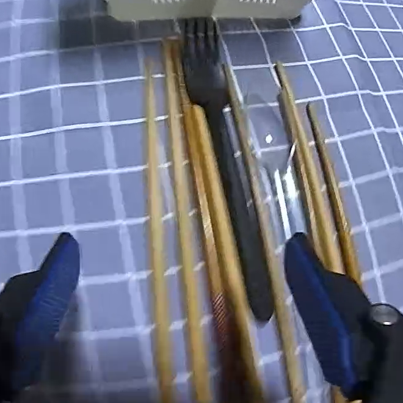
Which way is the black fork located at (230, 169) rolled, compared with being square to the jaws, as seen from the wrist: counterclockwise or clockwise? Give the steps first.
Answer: Ends: upper (190, 18); lower (266, 321)
Axis, lower to upper (right, down, forward): x=-0.21, y=-0.96, z=0.21
Fingers: x=-0.06, y=-0.40, z=0.91
Result: counterclockwise
